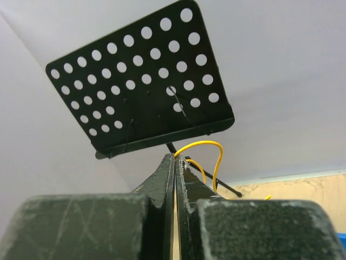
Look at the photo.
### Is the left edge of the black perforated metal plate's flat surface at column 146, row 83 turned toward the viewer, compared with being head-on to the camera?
nope

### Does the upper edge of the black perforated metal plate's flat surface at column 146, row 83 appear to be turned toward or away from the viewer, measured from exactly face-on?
toward the viewer

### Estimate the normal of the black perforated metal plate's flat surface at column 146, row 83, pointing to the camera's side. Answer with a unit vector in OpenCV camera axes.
(-0.22, 0.51, -0.83)

